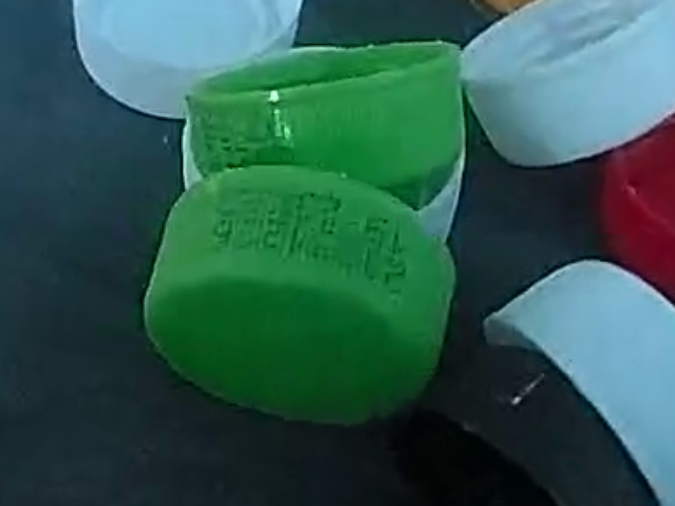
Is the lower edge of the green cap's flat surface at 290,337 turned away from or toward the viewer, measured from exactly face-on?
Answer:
away from the viewer
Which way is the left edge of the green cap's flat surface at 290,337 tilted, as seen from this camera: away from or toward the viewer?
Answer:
away from the viewer
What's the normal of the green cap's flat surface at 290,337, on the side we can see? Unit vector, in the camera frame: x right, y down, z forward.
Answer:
x=-0.17, y=0.68, z=-0.71
